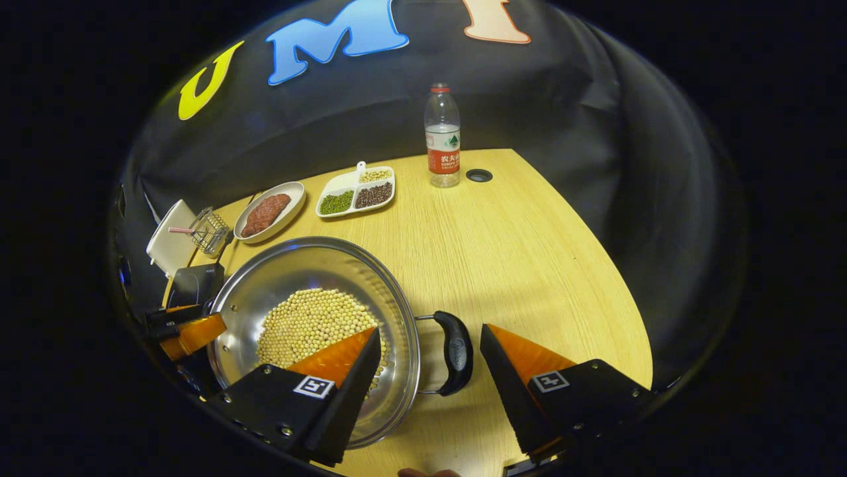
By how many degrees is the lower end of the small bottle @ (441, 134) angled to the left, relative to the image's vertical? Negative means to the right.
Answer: -4
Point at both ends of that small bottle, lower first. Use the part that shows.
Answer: (444, 187) and (438, 83)
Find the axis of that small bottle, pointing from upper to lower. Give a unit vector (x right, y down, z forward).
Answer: (0.08, 0.78, 0.62)
